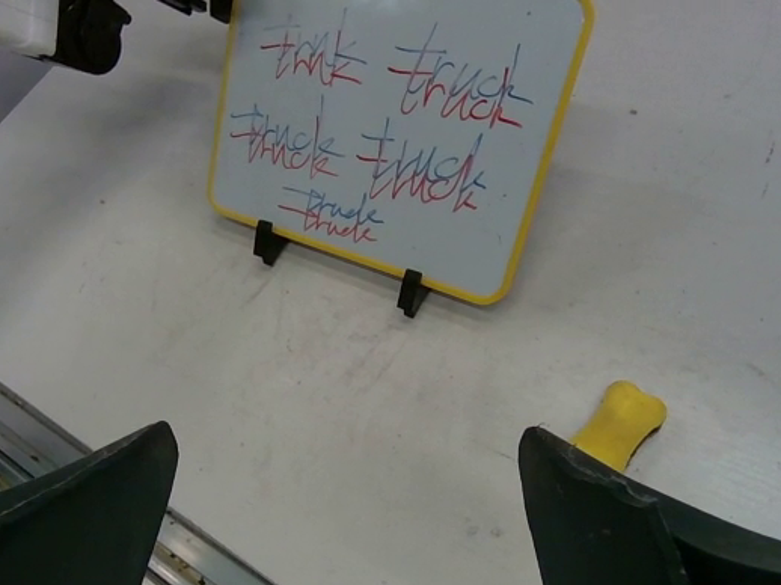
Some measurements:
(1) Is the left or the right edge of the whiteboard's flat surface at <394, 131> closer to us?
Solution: Right
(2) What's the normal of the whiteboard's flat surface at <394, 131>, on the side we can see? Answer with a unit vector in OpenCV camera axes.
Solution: (-0.46, 0.09, -0.88)
